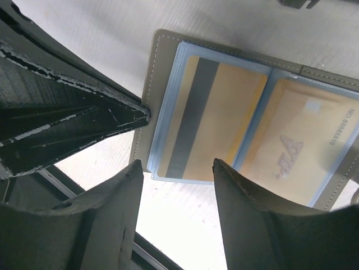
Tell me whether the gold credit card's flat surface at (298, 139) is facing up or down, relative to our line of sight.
down

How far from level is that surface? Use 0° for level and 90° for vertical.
4°

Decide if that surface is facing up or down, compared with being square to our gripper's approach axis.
up

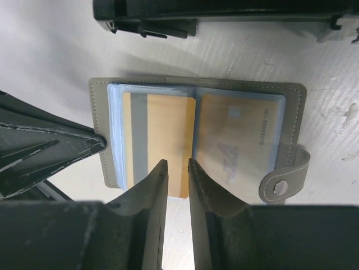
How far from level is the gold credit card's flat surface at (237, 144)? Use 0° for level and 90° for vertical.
7°

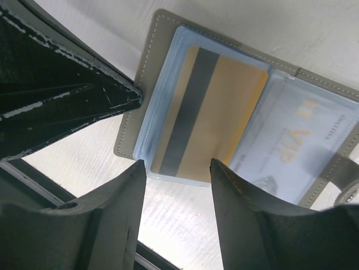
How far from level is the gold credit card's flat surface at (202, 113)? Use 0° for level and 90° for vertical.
19°

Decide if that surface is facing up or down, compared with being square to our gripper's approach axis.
up

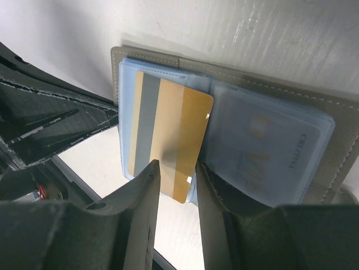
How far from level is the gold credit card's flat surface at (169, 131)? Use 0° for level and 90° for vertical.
4°

